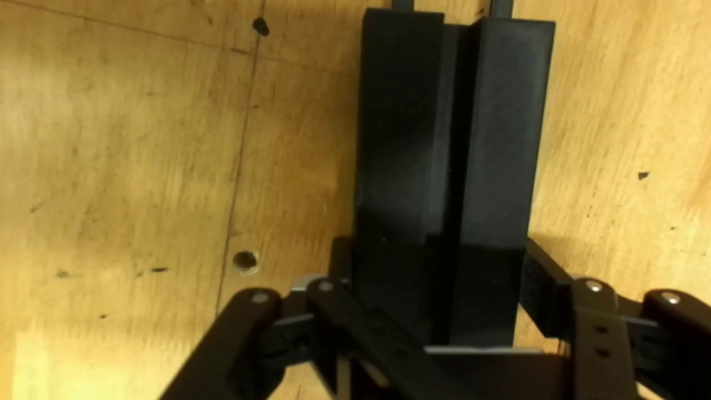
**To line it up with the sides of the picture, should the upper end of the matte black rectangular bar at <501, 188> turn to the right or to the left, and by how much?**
Turn it left by 7 deg

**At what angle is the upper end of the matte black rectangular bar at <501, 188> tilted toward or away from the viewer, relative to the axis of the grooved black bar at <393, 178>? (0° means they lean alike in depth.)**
0 deg

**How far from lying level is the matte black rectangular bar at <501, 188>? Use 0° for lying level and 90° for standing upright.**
2 deg

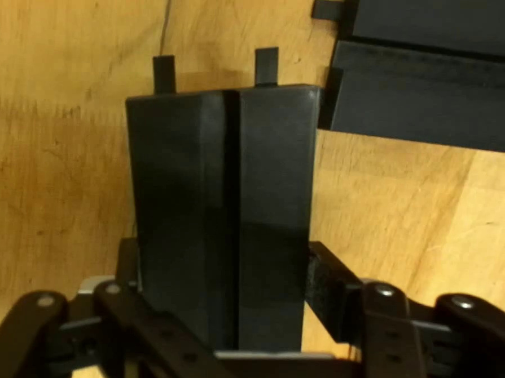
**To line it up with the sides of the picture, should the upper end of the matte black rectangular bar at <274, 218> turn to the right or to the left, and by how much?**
Turn it left by 1 deg

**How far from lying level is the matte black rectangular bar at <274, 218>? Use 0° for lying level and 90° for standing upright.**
4 deg

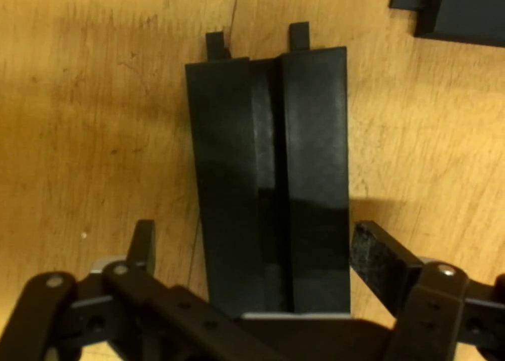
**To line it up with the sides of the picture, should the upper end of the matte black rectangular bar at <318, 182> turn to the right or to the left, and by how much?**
Turn it right by 1 deg

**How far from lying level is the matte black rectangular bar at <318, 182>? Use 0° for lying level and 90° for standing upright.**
2 deg

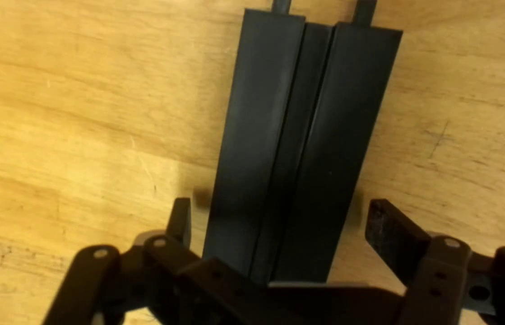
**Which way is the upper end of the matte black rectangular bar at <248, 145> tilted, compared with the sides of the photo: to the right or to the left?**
Right

